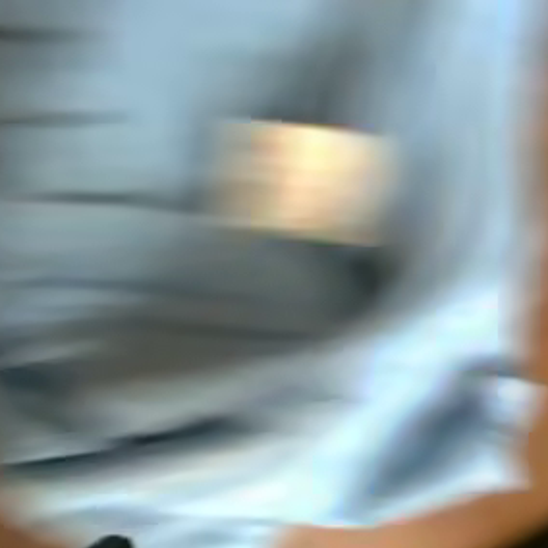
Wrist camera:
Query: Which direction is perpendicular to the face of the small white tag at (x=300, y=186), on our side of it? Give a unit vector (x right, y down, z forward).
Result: [0.23, 0.41, -0.88]
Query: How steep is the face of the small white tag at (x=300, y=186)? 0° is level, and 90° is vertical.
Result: 5 degrees.
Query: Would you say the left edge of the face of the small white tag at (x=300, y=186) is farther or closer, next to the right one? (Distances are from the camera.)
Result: Closer.
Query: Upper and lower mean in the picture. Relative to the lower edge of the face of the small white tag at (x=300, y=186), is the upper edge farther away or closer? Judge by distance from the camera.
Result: Closer.
